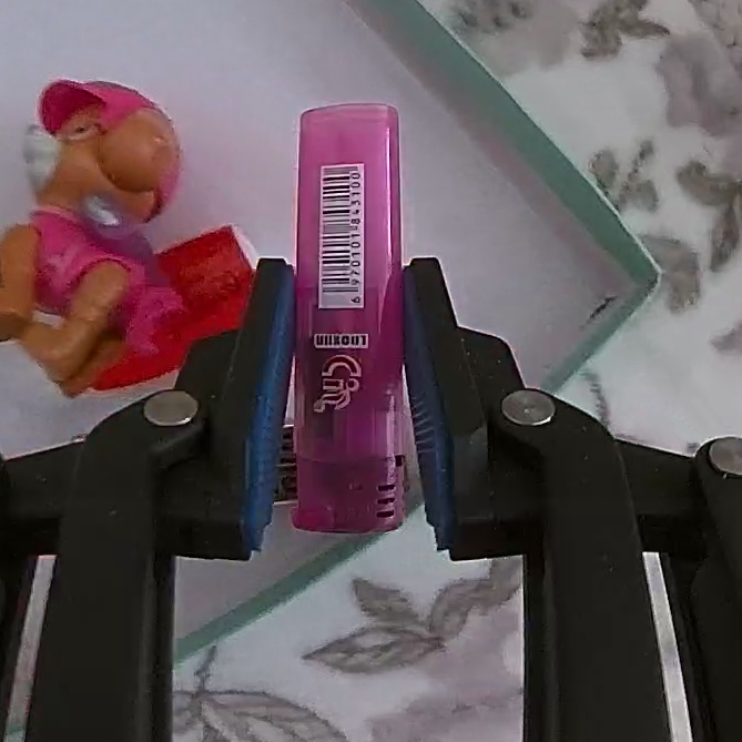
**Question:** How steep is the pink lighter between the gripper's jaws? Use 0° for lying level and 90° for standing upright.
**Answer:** 3°.

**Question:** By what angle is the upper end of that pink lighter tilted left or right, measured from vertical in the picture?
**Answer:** 0°.

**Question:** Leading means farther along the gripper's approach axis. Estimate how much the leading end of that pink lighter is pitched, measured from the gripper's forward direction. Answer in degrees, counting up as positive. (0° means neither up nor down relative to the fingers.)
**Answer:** 55

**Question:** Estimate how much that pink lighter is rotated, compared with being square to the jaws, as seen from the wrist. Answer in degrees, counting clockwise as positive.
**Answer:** 0

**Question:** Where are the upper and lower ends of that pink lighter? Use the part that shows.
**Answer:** (349,104) and (350,532)

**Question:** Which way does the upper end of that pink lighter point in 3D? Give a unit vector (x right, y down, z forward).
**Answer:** [-0.01, -1.00, -0.04]

